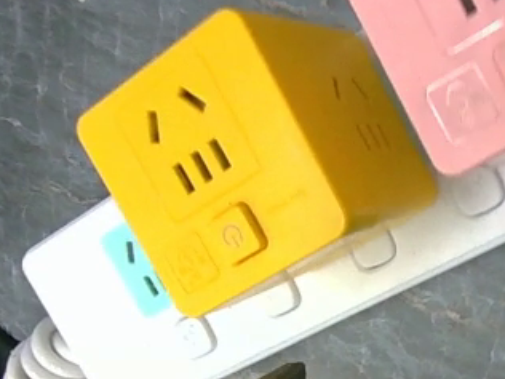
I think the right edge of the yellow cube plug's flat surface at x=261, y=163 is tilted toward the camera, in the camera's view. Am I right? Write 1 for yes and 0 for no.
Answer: 1
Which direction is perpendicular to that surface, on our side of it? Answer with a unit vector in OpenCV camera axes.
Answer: x=-0.57, y=0.12, z=-0.81
